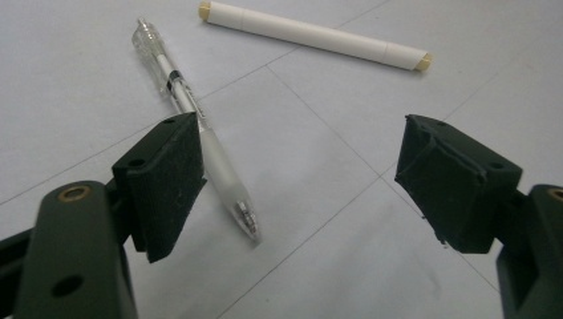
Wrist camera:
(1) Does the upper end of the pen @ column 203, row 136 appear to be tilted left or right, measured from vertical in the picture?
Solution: left
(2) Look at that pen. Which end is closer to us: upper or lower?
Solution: lower
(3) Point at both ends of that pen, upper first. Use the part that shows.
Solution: column 138, row 19 and column 259, row 238
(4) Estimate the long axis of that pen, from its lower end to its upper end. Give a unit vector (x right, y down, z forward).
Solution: x=-0.52, y=-0.78, z=0.34
